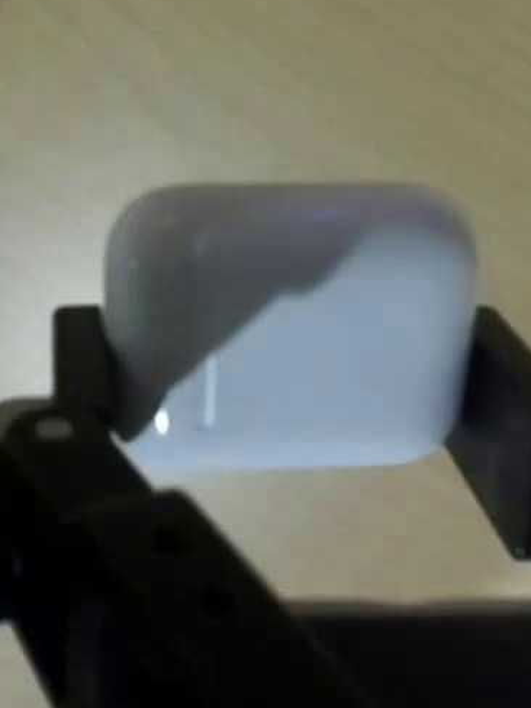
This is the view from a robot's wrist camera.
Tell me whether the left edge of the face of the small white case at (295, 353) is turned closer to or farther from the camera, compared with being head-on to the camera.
closer
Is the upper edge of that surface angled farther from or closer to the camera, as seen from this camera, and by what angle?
closer by 19 degrees
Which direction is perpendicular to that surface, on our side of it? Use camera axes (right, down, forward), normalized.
x=0.22, y=0.32, z=-0.92
